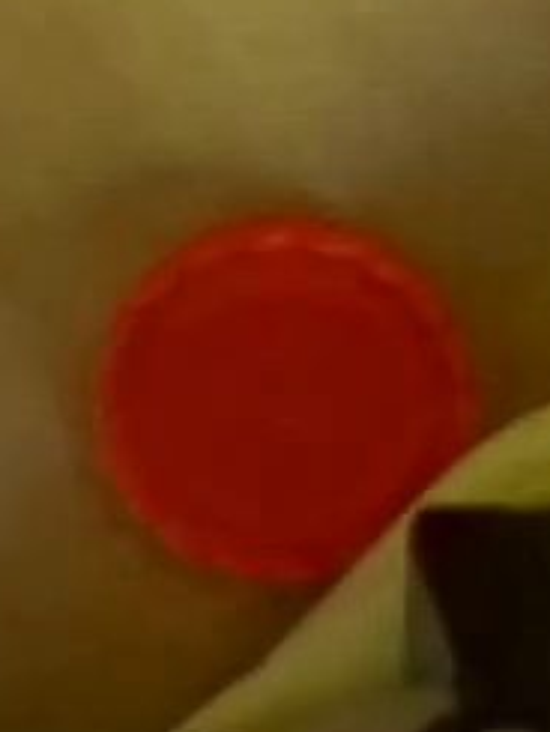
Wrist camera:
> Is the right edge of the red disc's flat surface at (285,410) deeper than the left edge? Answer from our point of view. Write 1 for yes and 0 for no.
0
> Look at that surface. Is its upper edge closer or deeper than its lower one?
closer
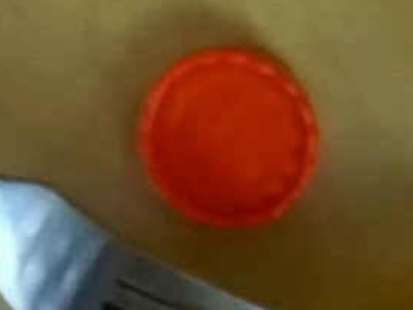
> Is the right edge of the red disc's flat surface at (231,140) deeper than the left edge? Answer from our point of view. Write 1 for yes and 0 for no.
0
